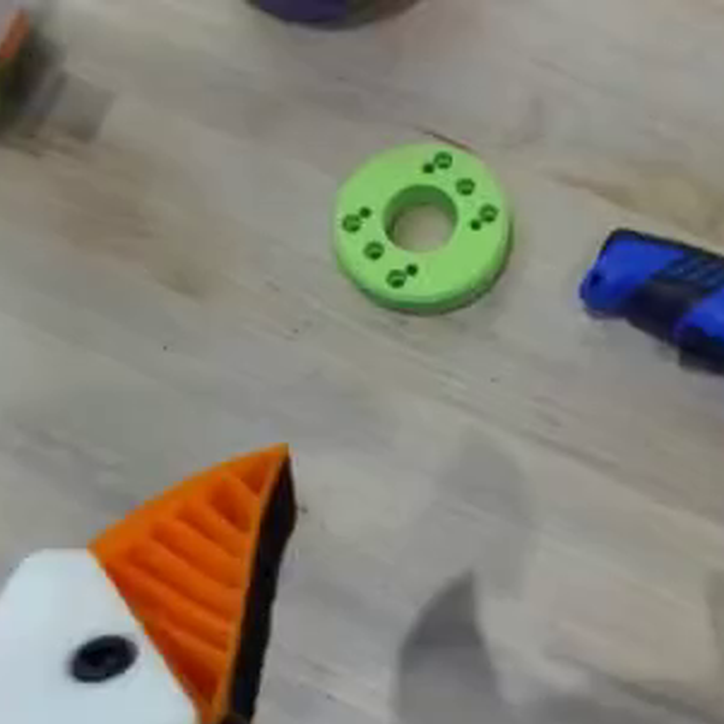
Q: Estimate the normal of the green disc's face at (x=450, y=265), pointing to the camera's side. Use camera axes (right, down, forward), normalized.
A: x=-0.17, y=-0.31, z=-0.93
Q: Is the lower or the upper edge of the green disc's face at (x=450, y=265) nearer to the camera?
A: Lower
